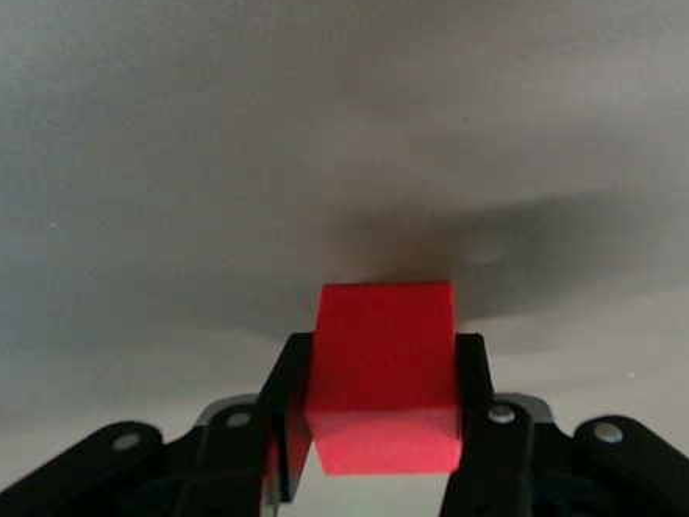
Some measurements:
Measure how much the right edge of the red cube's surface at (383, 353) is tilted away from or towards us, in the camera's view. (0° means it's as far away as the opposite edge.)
5° towards
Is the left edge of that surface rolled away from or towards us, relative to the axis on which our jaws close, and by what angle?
1° away
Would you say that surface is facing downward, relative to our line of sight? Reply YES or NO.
NO
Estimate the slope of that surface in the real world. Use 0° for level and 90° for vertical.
89°
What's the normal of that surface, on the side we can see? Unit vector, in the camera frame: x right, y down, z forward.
x=-0.12, y=-0.64, z=-0.76
